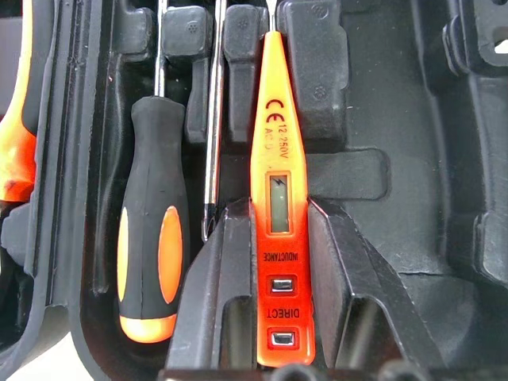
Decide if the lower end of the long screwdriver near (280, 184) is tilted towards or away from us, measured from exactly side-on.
towards us
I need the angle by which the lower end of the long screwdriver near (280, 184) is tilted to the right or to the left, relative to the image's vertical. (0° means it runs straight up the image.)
to the right by 3 degrees
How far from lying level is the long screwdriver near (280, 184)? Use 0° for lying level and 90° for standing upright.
7 degrees
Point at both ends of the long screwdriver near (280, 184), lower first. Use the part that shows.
(289, 366) and (269, 0)
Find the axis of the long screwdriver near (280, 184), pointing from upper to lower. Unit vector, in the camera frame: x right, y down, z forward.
[0.03, 0.97, -0.23]
